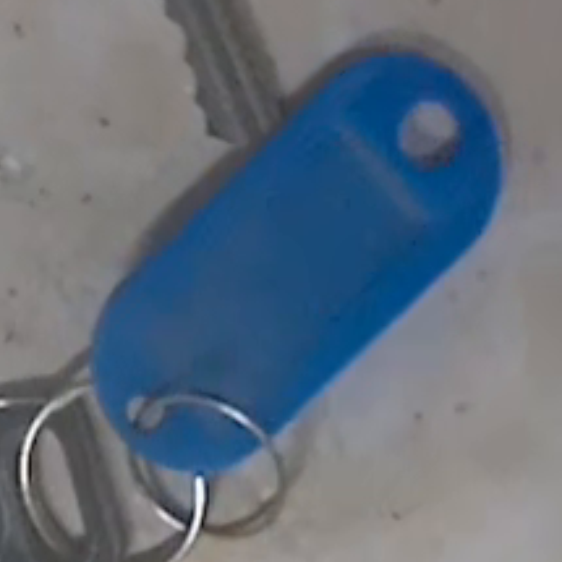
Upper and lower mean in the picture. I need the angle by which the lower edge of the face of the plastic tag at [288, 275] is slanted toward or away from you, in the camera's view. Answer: Toward by 1°.
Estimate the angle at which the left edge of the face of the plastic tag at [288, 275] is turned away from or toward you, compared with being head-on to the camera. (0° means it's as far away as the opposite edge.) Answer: Away by 2°.
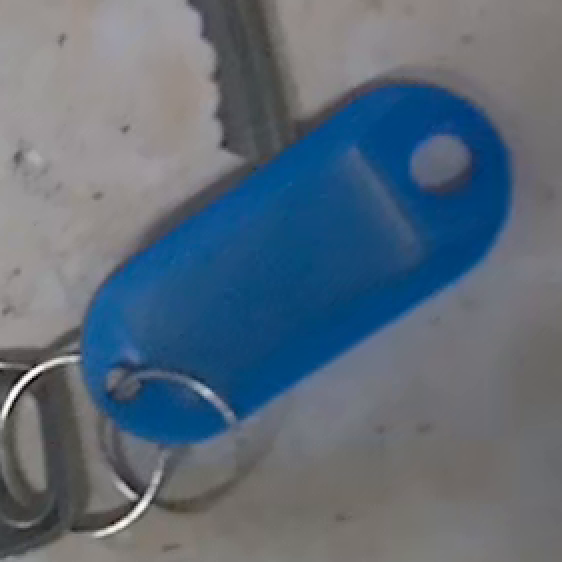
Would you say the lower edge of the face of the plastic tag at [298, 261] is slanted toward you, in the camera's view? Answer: Yes.
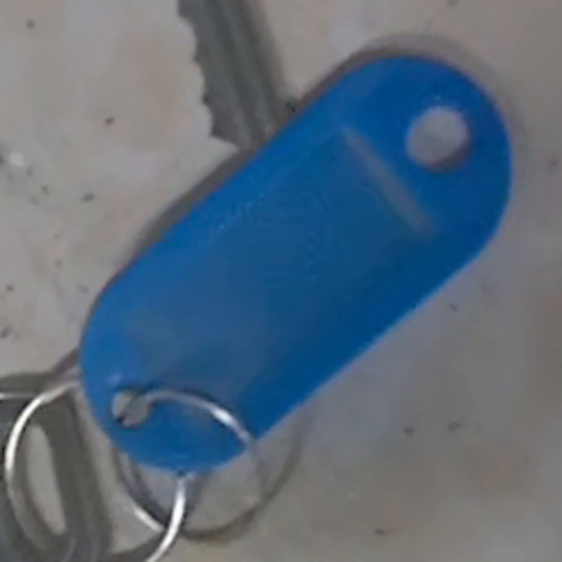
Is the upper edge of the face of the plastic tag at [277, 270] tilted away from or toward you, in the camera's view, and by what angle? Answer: Away by 5°.
